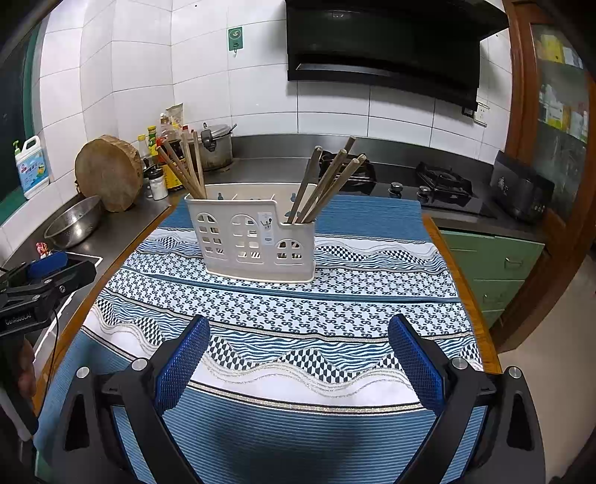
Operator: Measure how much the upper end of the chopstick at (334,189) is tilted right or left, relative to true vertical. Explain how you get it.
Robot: Ends: upper (364,155); lower (303,223)
Axis, lower to upper (right, down, forward): (0.40, -0.41, -0.82)
Up: (-0.02, -0.80, -0.60)
Result: Right by 30°
